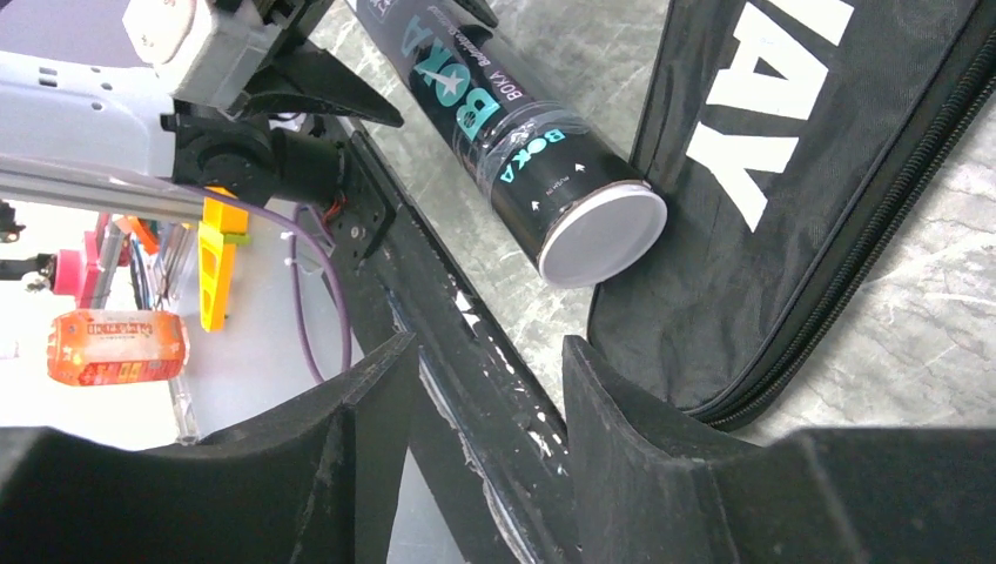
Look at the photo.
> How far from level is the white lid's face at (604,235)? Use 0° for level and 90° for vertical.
83 deg.
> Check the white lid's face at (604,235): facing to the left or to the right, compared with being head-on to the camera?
To the right.
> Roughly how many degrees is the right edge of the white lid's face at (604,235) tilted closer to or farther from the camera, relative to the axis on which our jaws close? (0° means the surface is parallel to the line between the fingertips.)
22 deg farther from the camera.
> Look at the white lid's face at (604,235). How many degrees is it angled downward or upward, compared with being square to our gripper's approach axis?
1 deg downward.
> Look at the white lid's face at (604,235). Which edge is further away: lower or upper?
The lower edge.
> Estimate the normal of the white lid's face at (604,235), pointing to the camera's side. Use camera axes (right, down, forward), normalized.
[0.35, 0.73, -0.59]
